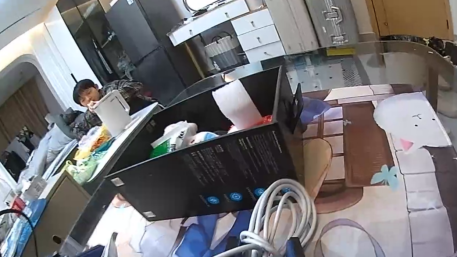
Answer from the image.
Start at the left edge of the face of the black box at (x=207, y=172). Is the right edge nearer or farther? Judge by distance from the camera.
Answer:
Nearer.
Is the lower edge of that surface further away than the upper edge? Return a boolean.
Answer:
True
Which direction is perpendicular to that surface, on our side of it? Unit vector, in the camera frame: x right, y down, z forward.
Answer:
x=-0.19, y=0.54, z=-0.82
